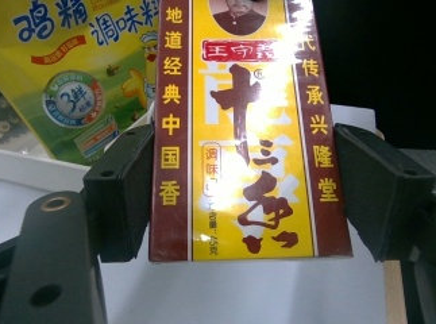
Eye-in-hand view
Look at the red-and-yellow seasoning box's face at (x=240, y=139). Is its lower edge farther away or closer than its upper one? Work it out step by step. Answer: Normal (right, down, forward): x=0.02, y=-0.33, z=-0.94
Result: Closer.
